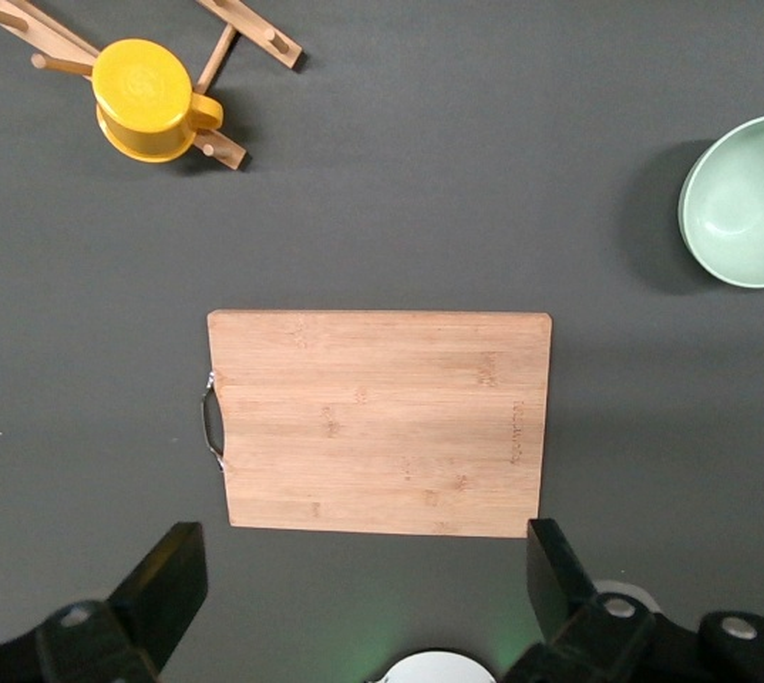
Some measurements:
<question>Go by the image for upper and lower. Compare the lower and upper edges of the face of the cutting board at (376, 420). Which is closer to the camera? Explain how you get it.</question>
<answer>Normal (right, down, forward): x=-0.11, y=0.26, z=-0.96
Result: Upper</answer>
